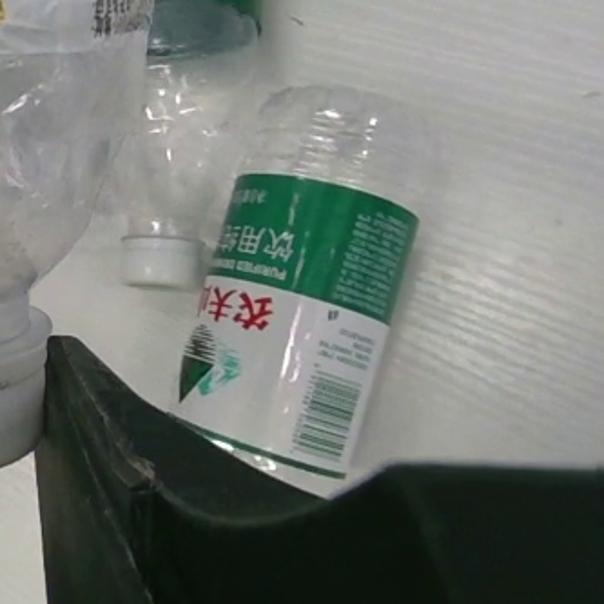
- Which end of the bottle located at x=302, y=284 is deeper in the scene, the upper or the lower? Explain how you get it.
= Ends: upper x=351, y=89; lower x=253, y=474
Axis, lower to upper (right, down, forward): [0.24, -0.96, 0.14]
Result: The upper end.
